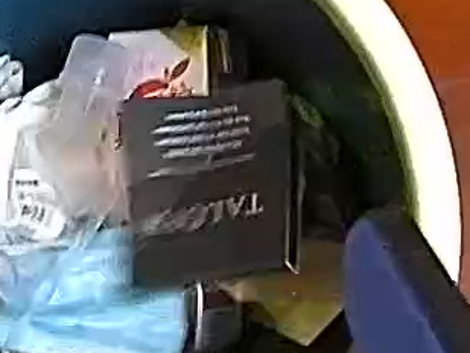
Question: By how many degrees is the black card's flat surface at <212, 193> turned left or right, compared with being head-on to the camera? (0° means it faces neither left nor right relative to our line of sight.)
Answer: left by 11°

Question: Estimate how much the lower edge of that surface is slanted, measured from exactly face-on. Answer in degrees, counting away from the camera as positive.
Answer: 3

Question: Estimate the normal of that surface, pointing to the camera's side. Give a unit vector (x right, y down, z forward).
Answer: x=-0.17, y=0.03, z=-0.99

